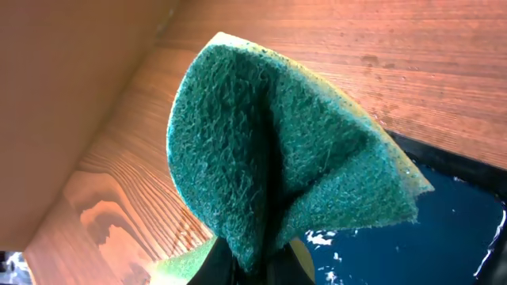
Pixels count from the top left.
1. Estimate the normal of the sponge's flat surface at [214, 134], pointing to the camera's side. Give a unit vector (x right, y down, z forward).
[-0.21, 0.23, -0.95]
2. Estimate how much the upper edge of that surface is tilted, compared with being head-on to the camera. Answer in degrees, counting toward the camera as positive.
12
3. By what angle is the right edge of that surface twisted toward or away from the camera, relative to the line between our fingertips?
12 degrees toward
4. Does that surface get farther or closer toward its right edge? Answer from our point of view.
closer
